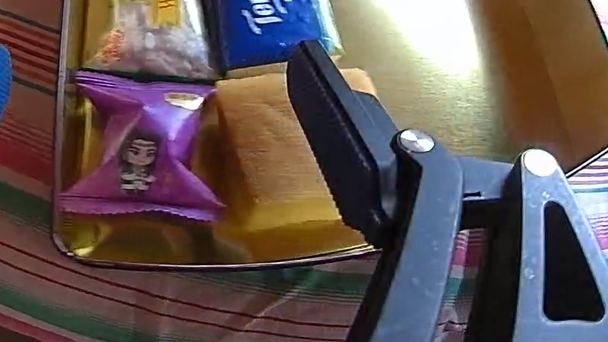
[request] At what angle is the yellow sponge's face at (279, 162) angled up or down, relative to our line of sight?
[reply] Up by 10 degrees
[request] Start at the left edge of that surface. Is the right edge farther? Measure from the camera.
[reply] Yep
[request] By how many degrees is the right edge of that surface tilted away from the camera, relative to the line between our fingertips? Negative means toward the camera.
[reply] -3
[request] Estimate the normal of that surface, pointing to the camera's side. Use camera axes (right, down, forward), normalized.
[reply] (0.25, -0.16, -0.95)
